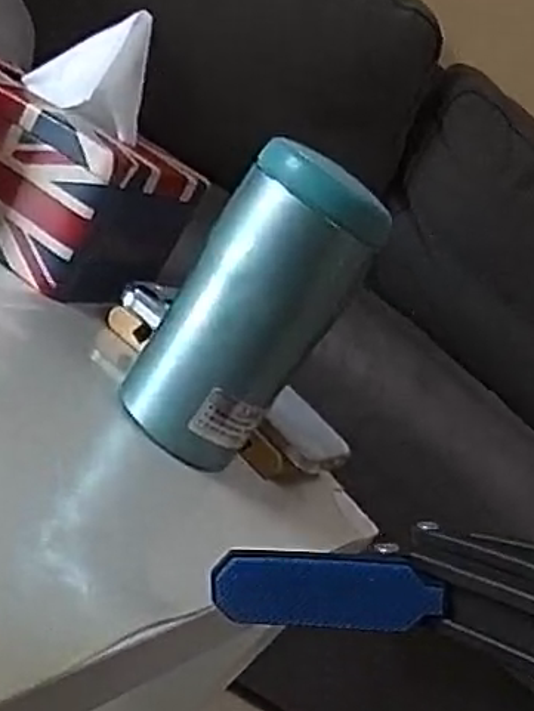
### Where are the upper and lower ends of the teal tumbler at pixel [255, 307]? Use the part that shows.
[343, 169] and [161, 446]

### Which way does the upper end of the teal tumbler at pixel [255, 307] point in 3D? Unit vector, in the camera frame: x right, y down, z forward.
[0.58, -0.77, -0.26]

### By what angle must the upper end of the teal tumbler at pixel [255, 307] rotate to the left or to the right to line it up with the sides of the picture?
turn it 33 deg left

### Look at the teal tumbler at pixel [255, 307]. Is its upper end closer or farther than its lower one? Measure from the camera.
closer

